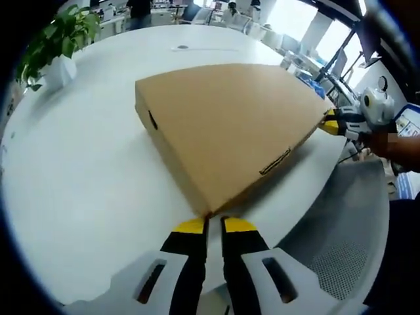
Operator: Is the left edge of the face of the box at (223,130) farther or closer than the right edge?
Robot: Closer.
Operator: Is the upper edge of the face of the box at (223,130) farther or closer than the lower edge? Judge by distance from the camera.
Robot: Farther.
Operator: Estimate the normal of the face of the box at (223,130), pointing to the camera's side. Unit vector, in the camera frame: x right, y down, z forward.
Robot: x=0.13, y=-0.51, z=-0.85
